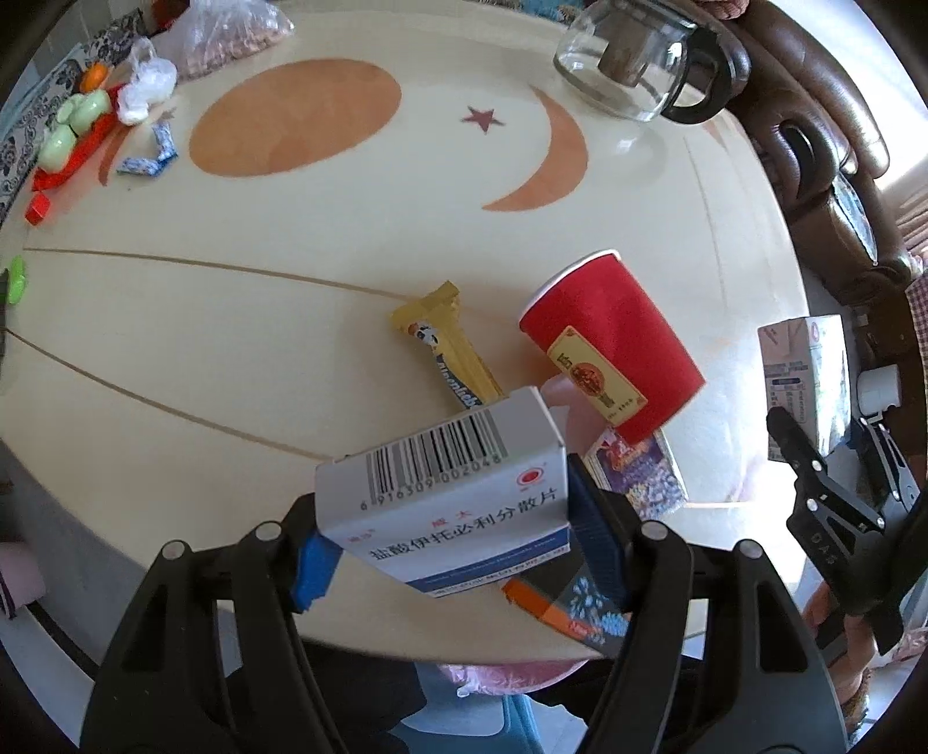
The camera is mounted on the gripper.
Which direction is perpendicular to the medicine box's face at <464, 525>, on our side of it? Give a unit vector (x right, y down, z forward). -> x=0.25, y=0.61, z=-0.75
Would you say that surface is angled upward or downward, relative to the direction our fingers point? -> Down
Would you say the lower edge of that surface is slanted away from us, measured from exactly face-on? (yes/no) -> Yes
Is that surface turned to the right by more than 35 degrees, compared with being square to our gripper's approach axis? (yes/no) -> No
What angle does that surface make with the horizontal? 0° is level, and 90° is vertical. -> 50 degrees
